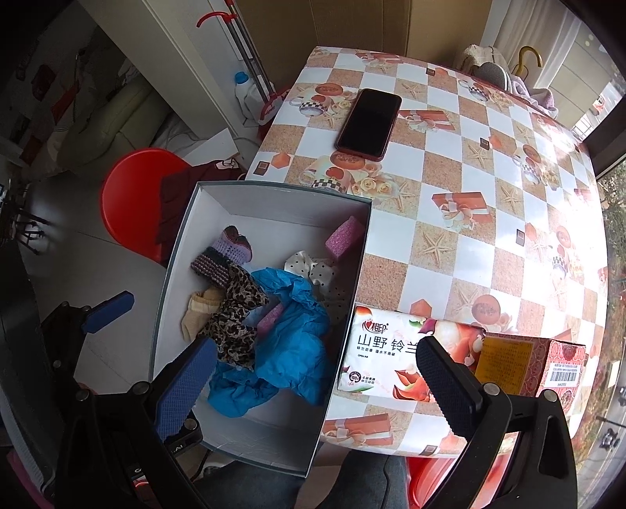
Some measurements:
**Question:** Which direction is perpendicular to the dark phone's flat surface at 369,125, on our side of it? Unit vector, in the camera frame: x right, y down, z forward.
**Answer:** [-0.15, -0.21, -0.97]

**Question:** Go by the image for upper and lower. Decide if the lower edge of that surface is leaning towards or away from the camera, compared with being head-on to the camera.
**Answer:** Towards the camera

